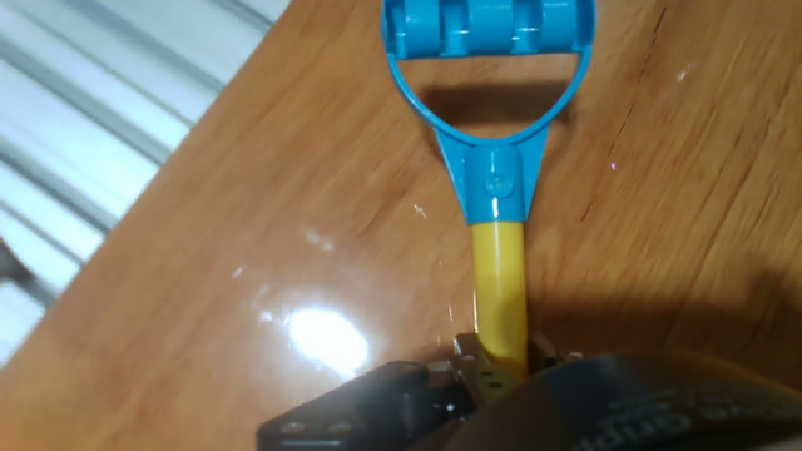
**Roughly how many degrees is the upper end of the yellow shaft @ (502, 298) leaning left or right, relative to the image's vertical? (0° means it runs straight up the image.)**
4° left

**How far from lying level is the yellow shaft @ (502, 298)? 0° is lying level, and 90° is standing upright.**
8°

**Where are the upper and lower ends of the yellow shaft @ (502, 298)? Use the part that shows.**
(496, 222) and (507, 378)

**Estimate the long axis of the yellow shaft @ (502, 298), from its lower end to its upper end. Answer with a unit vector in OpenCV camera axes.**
(-0.06, -1.00, 0.06)

